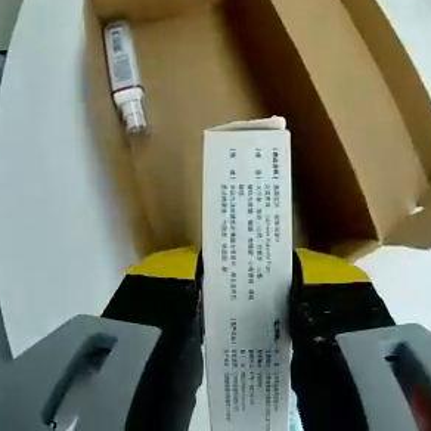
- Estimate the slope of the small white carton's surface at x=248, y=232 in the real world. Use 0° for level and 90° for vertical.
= 10 degrees
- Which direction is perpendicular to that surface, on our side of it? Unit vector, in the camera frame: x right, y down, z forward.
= [-0.10, 0.00, -0.99]
